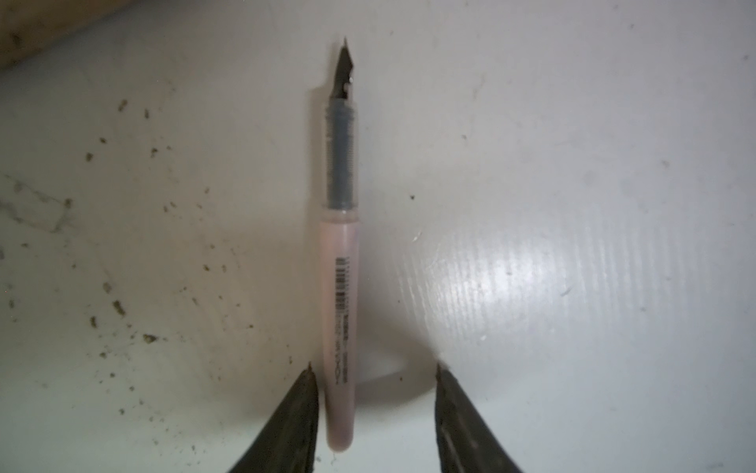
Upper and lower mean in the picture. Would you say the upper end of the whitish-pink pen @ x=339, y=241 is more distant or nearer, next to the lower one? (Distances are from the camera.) nearer
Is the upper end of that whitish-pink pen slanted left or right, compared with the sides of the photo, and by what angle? 0°
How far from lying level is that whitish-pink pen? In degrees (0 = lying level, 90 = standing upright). 2°
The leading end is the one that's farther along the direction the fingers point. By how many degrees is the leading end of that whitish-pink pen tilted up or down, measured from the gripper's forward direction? up by 75°
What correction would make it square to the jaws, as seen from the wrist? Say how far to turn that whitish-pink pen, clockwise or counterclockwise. turn it counterclockwise by 2°
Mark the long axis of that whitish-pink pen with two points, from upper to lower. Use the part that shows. x=340, y=38 and x=339, y=451
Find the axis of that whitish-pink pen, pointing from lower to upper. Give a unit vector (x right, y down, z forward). [0.03, -0.98, -0.20]
